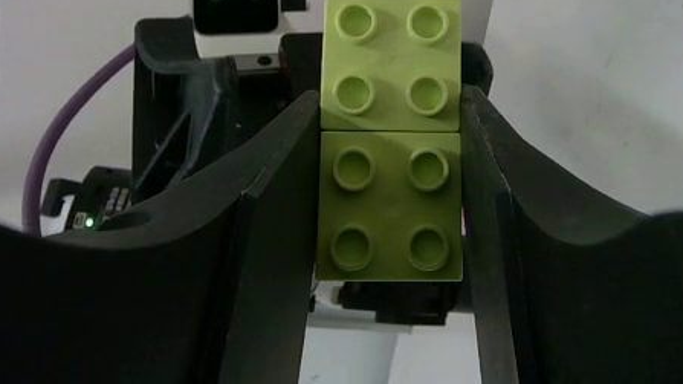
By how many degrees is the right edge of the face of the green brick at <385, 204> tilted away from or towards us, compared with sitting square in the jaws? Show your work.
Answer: Normal (right, down, forward): x=-0.05, y=0.06, z=-1.00
Line between the fingertips: x=0.99, y=0.01, z=-0.13
Result: away from us by 4°
